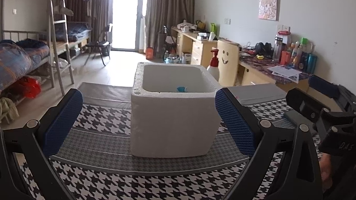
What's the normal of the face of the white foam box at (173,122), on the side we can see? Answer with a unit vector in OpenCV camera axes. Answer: (0.17, 0.52, -0.84)
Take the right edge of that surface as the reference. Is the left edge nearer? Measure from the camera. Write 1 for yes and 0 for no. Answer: 1
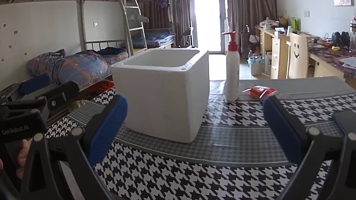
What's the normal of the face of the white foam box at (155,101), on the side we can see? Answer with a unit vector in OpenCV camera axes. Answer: (-0.36, 0.48, -0.80)
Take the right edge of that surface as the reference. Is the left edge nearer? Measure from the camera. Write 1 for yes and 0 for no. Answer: 0
